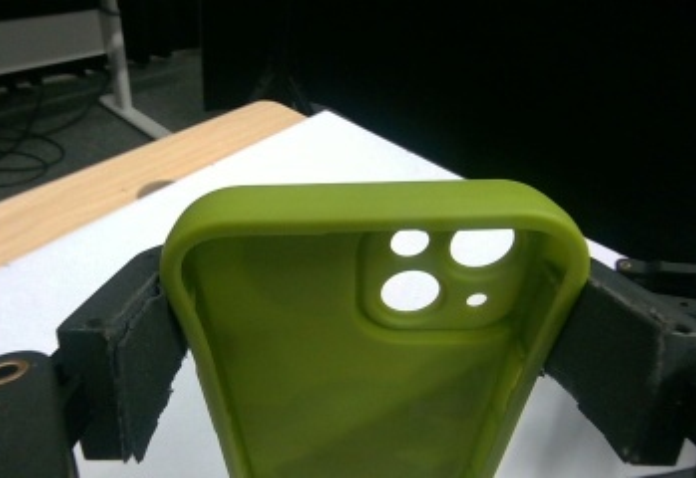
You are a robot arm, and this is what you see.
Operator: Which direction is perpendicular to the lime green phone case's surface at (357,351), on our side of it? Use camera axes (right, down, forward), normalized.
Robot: [0.07, 0.49, -0.87]
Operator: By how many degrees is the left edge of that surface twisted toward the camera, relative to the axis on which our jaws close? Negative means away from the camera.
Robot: 1
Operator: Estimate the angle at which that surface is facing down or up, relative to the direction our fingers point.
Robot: down by 12°
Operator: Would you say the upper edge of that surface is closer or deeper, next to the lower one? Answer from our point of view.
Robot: closer
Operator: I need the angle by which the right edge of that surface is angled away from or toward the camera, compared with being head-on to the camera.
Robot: away by 6°
